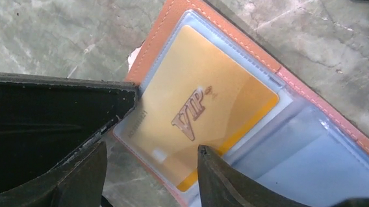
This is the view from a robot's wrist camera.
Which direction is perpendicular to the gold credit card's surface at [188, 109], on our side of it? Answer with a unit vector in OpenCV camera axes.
x=-0.43, y=0.30, z=-0.85
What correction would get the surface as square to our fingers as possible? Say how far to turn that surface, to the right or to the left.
Turn it 32 deg right
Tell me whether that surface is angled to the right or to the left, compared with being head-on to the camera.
Left
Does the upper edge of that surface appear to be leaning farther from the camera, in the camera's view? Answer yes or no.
No
